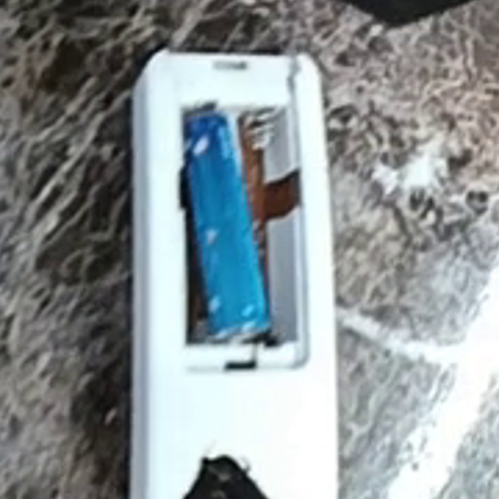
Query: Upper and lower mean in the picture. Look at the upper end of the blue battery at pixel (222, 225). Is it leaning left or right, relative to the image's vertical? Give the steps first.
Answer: Ends: upper (202, 112); lower (241, 339)
Result: Left
